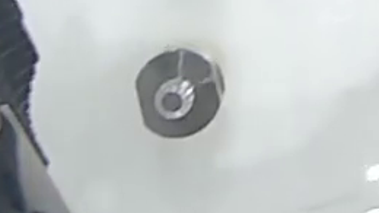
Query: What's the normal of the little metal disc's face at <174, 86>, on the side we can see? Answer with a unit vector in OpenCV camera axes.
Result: [0.04, -0.11, -0.99]
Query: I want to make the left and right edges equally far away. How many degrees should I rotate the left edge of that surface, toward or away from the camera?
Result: turn it away from the camera by 1 deg
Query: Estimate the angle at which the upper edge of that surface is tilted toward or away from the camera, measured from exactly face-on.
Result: away from the camera by 8 deg
